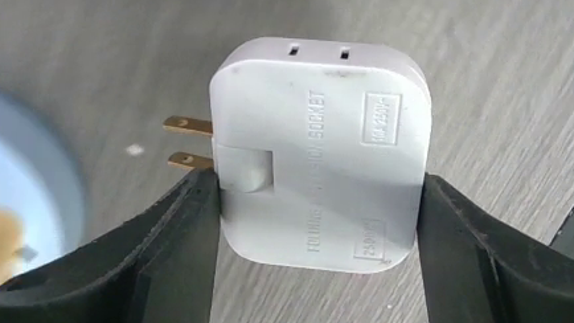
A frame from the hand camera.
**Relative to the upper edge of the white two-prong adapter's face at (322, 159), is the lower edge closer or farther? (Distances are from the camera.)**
Farther

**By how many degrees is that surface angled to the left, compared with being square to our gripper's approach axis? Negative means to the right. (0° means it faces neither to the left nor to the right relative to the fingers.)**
7

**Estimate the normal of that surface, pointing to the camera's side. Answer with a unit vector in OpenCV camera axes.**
[-0.17, 0.49, -0.86]

